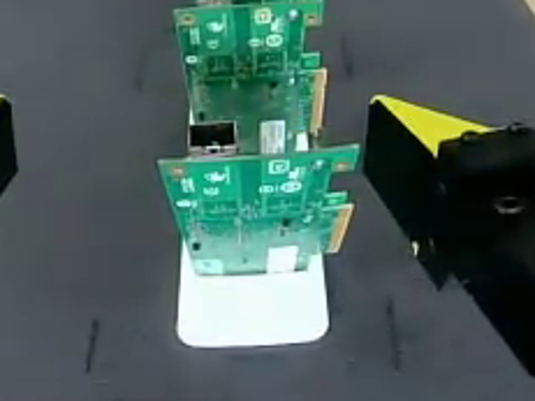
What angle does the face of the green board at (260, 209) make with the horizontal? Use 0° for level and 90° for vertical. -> 89 deg
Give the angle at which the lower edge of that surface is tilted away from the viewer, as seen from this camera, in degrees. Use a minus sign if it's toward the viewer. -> 63
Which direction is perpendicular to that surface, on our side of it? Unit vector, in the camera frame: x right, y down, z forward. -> (0.07, 0.88, -0.47)
